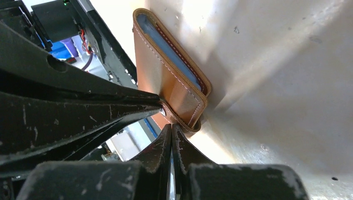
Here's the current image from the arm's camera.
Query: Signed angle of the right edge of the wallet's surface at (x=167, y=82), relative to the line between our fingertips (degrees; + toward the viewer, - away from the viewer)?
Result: 50
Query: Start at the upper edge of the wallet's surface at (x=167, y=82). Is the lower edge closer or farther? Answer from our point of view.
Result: farther
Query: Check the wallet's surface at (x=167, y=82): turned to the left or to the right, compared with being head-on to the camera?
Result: to the left
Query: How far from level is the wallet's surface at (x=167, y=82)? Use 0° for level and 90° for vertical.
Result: 4°
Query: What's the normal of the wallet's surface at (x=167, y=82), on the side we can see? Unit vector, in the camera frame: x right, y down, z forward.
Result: x=-0.76, y=0.50, z=-0.41
